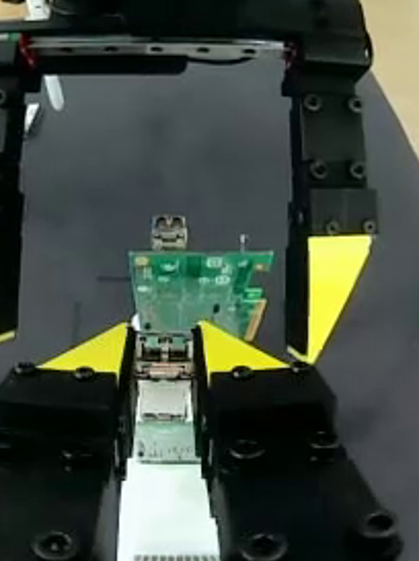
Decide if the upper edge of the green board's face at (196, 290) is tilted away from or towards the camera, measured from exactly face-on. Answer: Towards the camera.
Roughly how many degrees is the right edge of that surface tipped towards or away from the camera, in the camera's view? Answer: Away from the camera by 2°.
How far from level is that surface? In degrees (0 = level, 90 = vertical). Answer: 87°.
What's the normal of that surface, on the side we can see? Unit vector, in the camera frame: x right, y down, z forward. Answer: [0.04, 0.84, -0.54]
